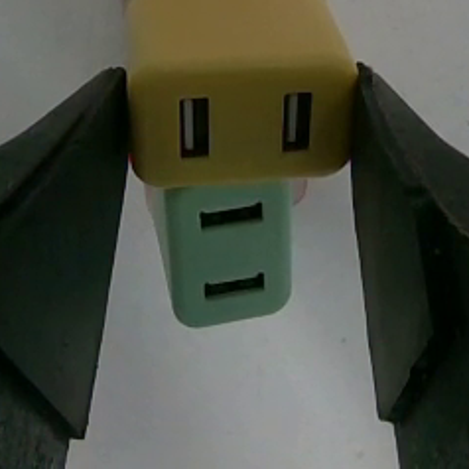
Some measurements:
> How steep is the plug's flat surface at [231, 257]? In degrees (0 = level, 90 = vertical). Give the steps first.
Normal (right, down, forward): x=0.17, y=0.63, z=-0.75
Up: x=0.17, y=0.62, z=-0.76
Result: 1°
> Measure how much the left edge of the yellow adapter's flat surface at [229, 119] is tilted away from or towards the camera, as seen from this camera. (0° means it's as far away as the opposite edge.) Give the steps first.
Normal (right, down, forward): x=0.10, y=0.61, z=-0.79
Result: 6° towards the camera
